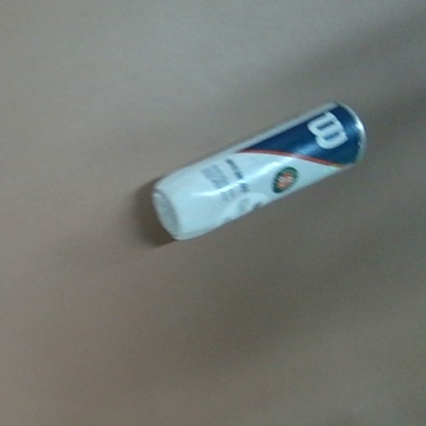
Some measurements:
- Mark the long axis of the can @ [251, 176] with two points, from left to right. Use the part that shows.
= [157, 217] and [364, 125]
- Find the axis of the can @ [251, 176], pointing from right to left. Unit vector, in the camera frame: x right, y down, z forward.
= [-0.85, 0.38, -0.37]
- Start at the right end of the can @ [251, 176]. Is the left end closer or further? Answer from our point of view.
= closer
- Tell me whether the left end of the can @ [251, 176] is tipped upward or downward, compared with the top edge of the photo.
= down
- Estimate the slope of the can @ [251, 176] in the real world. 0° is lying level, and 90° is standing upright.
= 1°
